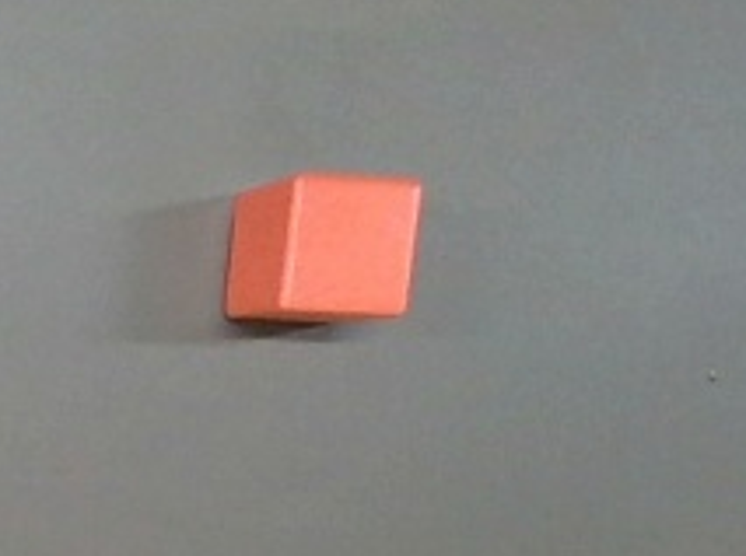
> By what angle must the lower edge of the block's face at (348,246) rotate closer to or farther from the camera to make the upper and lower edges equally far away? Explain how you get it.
Normal (right, down, forward): x=0.44, y=-0.04, z=-0.90
Result: Turn it 4 deg farther from the camera.
